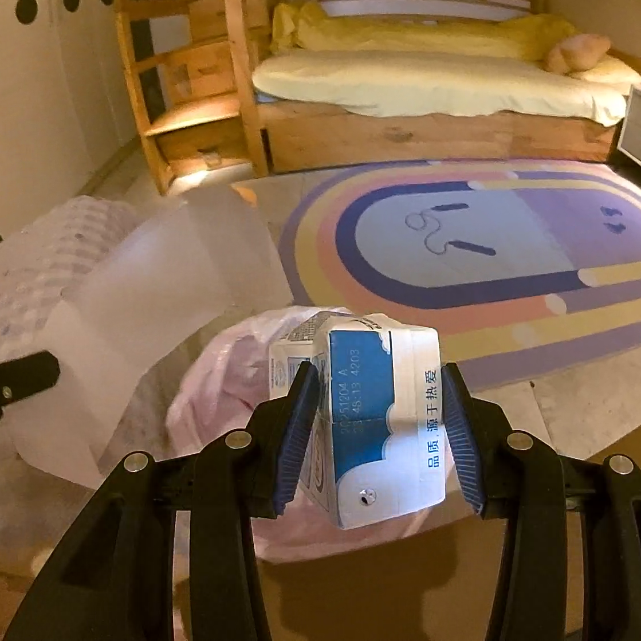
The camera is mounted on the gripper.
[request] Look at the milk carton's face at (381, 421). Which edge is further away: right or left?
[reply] right
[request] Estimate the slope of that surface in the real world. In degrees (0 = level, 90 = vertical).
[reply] 38 degrees
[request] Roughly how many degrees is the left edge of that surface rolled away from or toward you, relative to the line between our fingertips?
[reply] 19 degrees toward
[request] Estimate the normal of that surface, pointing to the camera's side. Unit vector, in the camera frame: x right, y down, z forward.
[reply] [0.18, -0.11, -0.98]
